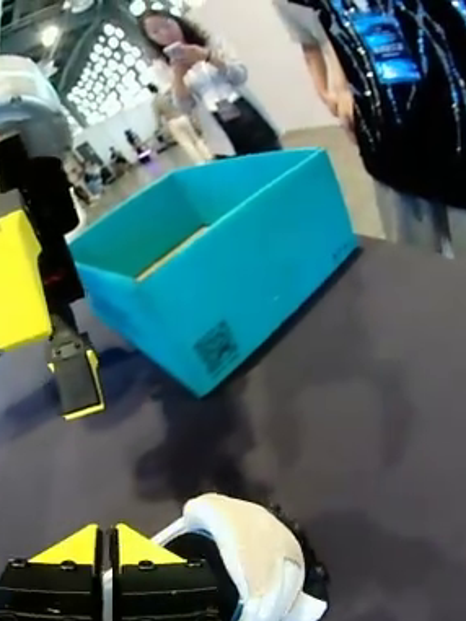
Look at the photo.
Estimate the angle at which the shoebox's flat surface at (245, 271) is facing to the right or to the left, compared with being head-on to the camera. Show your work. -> Normal (right, down, forward): (0.63, 0.24, -0.74)
Result: Right by 42 deg
